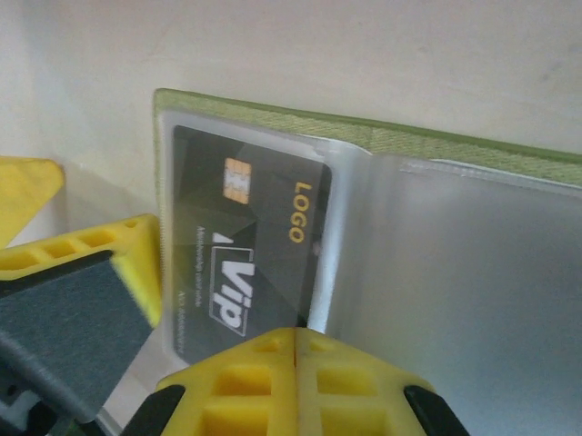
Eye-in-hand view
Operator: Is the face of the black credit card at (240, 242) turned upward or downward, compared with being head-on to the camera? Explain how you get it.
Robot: Normal (right, down, forward): [-0.55, 0.19, -0.82]
Result: downward
